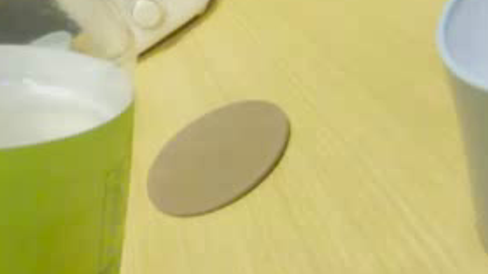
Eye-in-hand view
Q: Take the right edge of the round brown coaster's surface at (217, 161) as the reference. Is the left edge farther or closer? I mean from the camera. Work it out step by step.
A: Normal (right, down, forward): x=-0.49, y=-0.72, z=-0.50
Result: Farther
